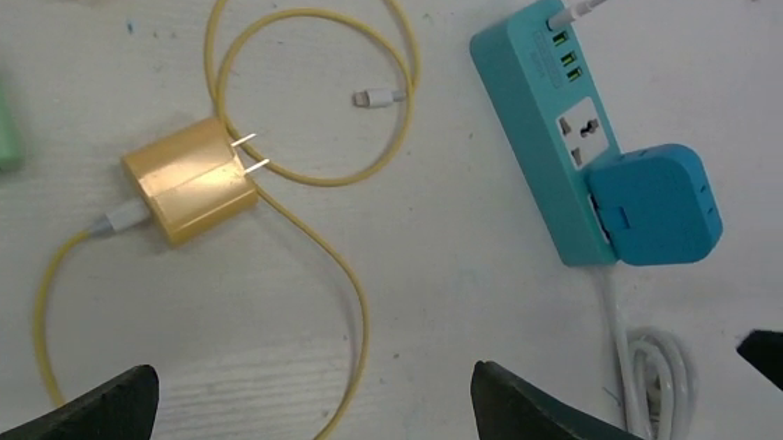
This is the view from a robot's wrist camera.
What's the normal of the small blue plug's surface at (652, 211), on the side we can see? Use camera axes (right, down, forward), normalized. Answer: x=-0.69, y=0.45, z=-0.57
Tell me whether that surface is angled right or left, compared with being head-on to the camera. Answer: left
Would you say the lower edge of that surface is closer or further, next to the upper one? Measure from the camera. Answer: further
